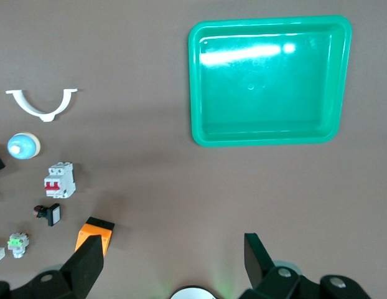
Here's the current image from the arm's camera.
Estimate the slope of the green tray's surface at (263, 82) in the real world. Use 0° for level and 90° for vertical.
0 deg.

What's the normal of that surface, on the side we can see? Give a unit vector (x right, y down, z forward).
[0.00, 0.28, -0.96]

